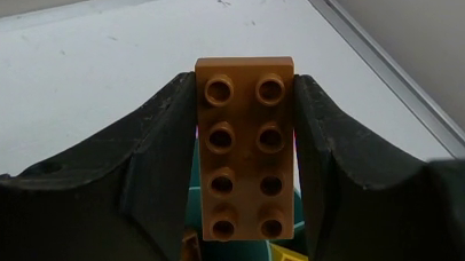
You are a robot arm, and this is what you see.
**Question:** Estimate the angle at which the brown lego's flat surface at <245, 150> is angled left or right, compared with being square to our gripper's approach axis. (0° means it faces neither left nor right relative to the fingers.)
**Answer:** right by 1 degree

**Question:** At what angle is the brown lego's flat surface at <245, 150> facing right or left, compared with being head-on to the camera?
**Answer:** left by 1 degree

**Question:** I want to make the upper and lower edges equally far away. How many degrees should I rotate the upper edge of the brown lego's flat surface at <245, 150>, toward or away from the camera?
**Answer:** turn it away from the camera by 22 degrees

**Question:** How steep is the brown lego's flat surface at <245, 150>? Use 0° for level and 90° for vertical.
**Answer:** 56 degrees

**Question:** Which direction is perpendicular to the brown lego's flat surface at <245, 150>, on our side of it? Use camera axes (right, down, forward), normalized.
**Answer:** [-0.05, 0.34, -0.94]

